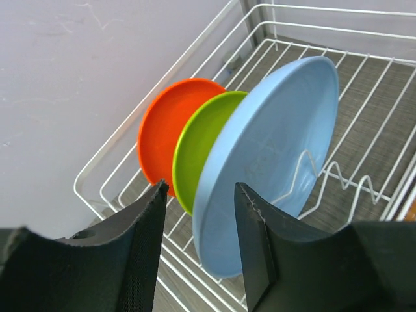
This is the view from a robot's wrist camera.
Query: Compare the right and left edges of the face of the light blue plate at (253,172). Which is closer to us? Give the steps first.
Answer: Normal (right, down, forward): [0.74, 0.34, -0.58]
Result: the left edge
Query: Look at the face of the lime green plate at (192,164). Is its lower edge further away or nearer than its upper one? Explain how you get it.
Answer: Normal (right, down, forward): [0.68, 0.22, -0.70]
Result: further away
